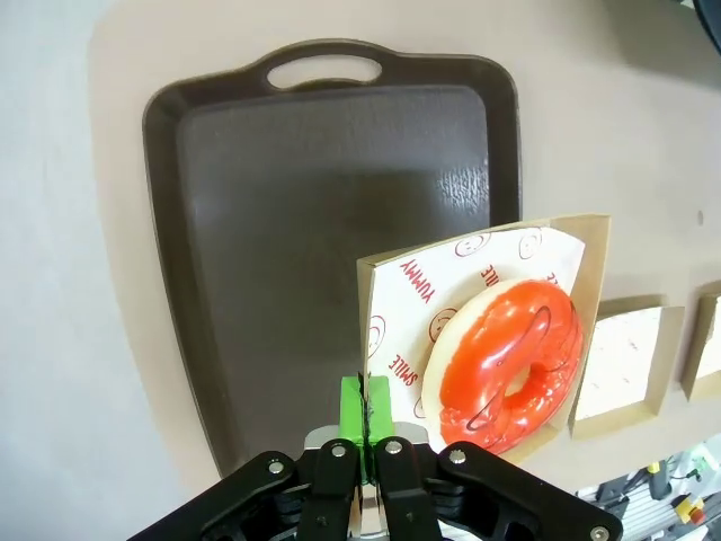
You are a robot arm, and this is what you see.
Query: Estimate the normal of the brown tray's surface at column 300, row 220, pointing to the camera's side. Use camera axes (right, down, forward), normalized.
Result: [0.04, 0.27, -0.96]
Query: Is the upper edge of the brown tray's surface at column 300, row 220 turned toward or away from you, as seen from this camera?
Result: toward me
